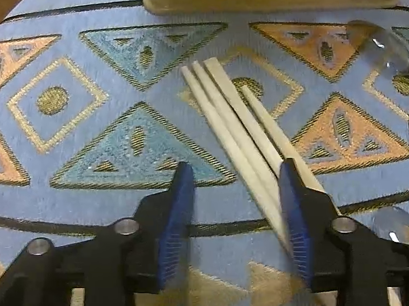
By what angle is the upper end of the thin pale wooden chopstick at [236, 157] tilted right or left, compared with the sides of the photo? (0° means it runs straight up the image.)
31° left
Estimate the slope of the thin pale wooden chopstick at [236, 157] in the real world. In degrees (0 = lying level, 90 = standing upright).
1°
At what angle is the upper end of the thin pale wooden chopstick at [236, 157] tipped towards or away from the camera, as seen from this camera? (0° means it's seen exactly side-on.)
13° away
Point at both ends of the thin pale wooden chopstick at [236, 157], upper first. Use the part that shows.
[183, 66] and [292, 247]
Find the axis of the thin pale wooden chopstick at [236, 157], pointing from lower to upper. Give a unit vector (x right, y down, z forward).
(-0.47, -0.84, 0.26)
